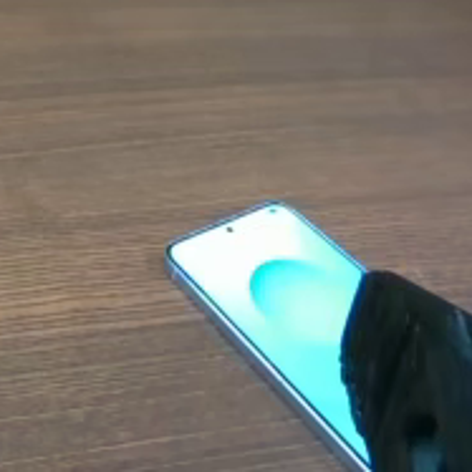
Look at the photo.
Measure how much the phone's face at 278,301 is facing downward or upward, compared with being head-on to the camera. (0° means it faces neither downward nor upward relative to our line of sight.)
upward by 42°
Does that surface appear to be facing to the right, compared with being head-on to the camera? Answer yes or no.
yes
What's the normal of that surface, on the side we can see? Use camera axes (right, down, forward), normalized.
[0.23, -0.69, -0.68]
